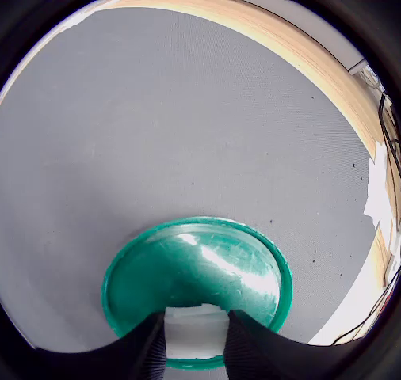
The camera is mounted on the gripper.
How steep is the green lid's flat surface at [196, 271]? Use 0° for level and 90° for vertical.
2 degrees
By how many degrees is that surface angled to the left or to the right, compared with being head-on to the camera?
right by 3 degrees
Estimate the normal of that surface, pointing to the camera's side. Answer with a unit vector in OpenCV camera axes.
x=0.07, y=-0.07, z=-1.00
